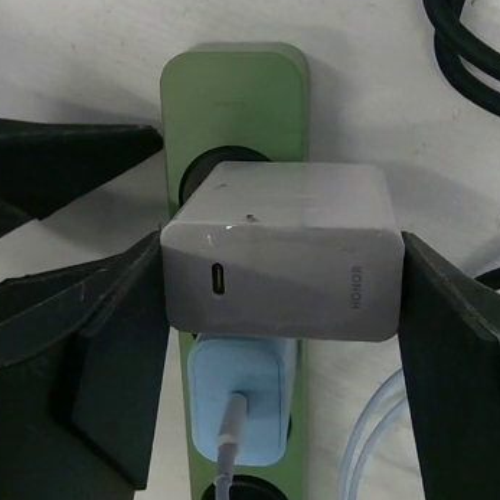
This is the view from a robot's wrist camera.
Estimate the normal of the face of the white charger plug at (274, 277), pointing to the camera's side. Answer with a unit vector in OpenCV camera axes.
(-0.18, 0.35, -0.92)

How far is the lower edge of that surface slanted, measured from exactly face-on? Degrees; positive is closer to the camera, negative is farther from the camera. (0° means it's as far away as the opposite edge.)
-24

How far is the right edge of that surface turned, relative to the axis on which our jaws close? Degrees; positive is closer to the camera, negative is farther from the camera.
6

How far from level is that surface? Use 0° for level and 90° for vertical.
9 deg

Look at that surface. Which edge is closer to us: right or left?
Right

